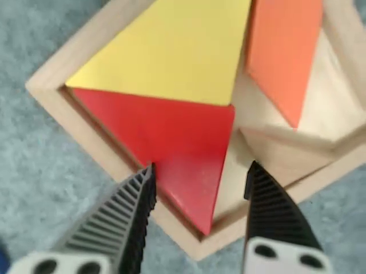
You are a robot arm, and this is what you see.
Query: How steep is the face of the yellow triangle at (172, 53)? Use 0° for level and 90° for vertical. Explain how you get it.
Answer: Normal (right, down, forward): [0.01, 0.37, -0.93]
Up: [0.04, 0.37, -0.93]
Result: 1°
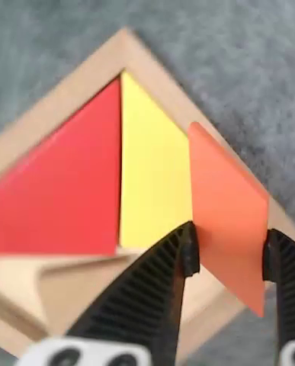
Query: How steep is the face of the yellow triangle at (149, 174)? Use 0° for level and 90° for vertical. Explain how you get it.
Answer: Normal (right, down, forward): [0.04, 0.27, -0.96]
Up: [0.02, 0.27, -0.96]
Result: 1°
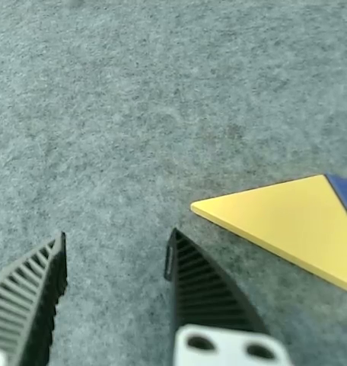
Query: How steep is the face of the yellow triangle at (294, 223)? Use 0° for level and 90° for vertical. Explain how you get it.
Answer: Normal (right, down, forward): [-0.03, -0.55, -0.84]
Up: [-0.07, -0.51, -0.86]
Result: 3°
